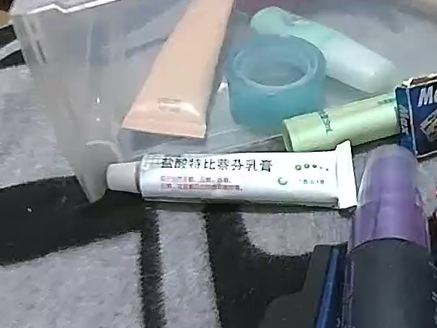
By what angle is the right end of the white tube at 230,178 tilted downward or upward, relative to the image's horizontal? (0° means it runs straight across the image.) 0 deg
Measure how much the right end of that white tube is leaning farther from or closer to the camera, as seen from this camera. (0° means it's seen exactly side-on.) 6 deg closer to the camera
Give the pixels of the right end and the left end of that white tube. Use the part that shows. 355,178 and 106,176
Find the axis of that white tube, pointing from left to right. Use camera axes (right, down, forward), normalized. [0.99, 0.00, -0.12]
